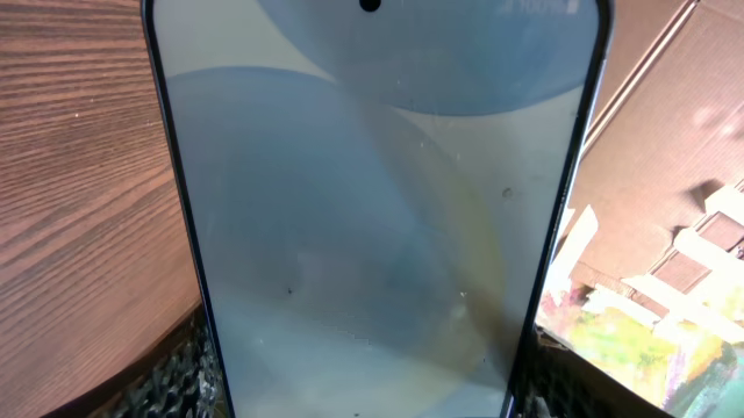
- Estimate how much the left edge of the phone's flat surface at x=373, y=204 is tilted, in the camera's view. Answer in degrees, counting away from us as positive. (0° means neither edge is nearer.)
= 2
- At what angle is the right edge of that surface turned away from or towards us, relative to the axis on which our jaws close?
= 2 degrees towards
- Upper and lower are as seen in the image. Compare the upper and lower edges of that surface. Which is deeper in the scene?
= Lower
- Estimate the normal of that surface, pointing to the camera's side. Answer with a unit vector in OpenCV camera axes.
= [-0.04, 0.40, -0.91]
